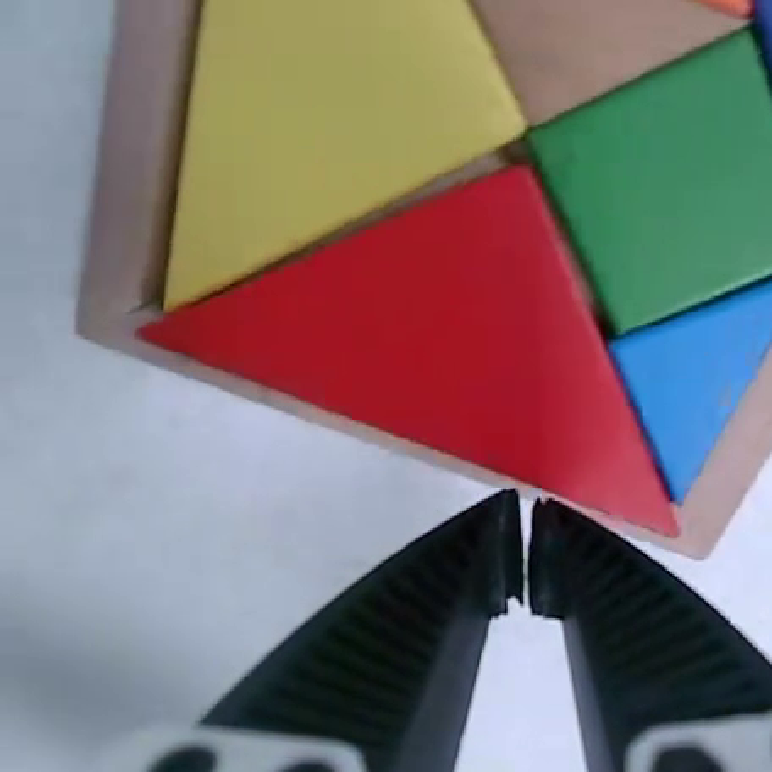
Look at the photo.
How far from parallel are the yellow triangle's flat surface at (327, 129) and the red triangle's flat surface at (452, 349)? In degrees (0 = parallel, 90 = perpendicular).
1°
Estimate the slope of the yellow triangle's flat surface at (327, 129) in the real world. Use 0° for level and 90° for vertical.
2°
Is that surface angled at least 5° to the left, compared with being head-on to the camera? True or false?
true
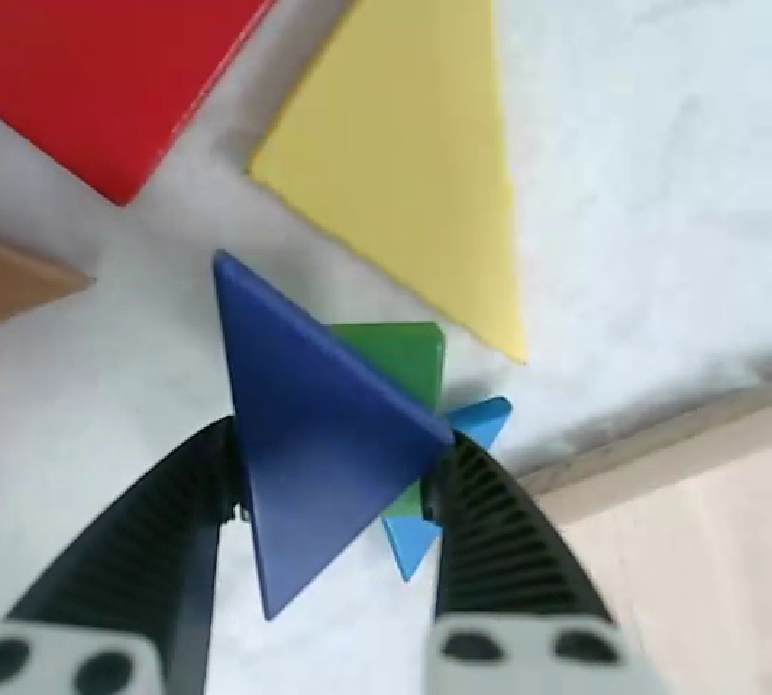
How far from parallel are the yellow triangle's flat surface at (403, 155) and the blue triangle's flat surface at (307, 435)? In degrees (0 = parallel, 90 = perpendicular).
9°
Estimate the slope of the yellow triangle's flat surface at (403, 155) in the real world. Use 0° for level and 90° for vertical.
3°
